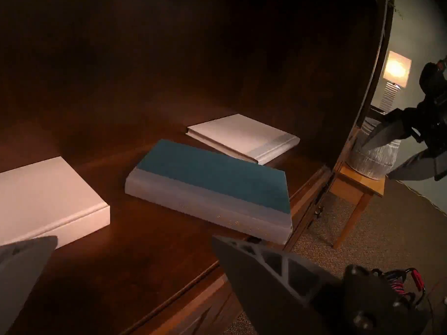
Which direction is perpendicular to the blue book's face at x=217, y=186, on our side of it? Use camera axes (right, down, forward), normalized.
[0.25, -0.84, -0.49]
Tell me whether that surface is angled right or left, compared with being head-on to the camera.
right
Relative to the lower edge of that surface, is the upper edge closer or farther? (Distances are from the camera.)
farther
